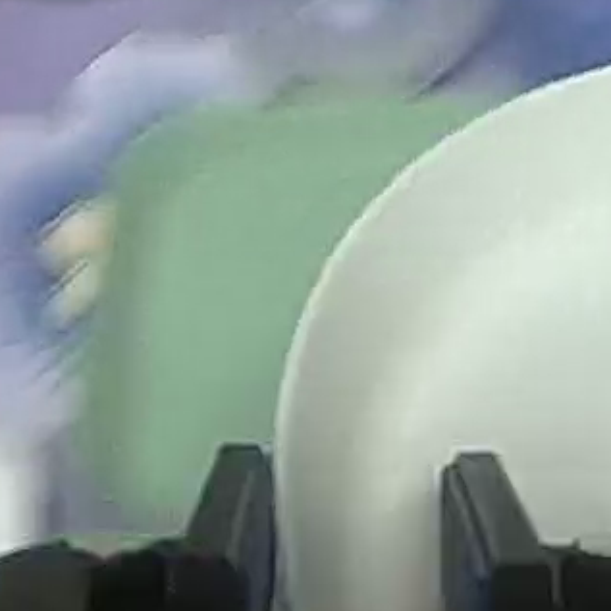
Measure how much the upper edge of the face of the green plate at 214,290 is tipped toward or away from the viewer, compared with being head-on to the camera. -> Away from the viewer by 37 deg.
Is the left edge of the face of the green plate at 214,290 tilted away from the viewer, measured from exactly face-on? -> Yes.
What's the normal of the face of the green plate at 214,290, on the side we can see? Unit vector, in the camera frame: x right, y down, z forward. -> [-0.08, -0.59, -0.80]
